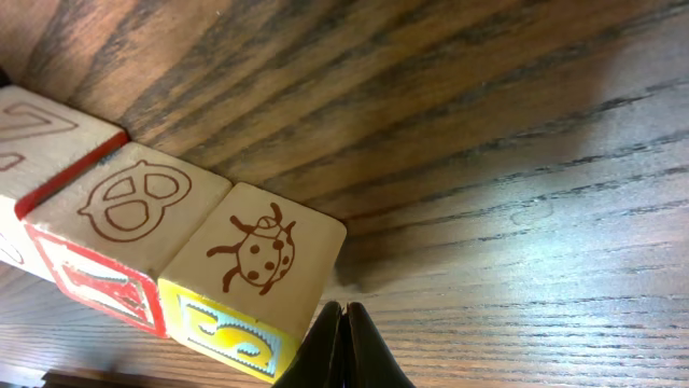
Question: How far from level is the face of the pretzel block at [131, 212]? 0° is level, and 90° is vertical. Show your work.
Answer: Normal (right, down, forward): (0.21, -0.64, -0.74)
Up: (-0.28, 0.62, -0.73)
Result: 85 deg

